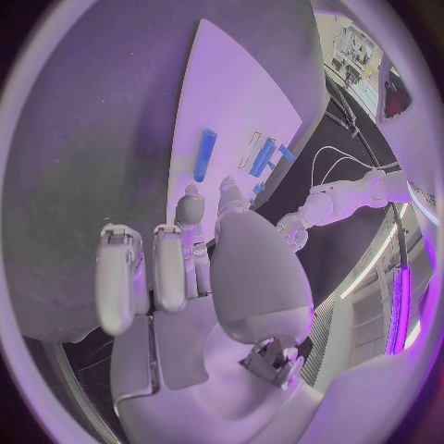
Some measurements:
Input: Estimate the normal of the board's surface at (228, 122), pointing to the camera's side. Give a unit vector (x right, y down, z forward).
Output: (0.63, 0.72, -0.28)
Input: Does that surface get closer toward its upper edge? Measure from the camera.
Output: yes
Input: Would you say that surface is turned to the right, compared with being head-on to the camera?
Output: yes
